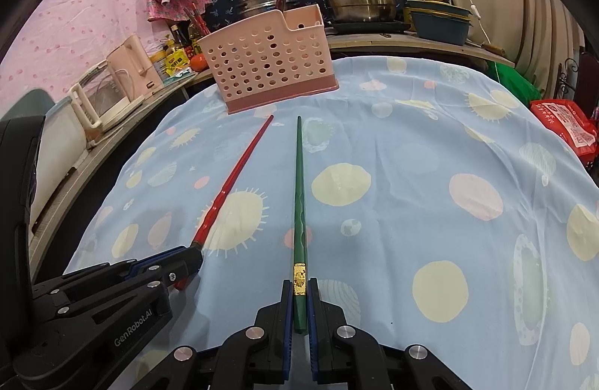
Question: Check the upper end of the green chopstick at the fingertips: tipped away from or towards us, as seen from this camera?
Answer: away

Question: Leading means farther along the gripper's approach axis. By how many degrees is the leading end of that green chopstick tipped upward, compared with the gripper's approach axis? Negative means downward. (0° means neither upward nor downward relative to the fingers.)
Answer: 35

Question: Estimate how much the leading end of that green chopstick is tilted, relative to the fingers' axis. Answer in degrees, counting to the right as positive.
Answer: -1

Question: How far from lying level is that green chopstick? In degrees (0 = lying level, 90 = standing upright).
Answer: 3°

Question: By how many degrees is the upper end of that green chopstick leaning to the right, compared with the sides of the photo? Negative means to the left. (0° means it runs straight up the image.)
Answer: 0

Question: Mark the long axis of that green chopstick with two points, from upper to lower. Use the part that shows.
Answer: (299, 116) and (300, 334)

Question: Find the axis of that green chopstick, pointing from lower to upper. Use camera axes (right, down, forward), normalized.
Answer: (0.00, -0.66, 0.75)

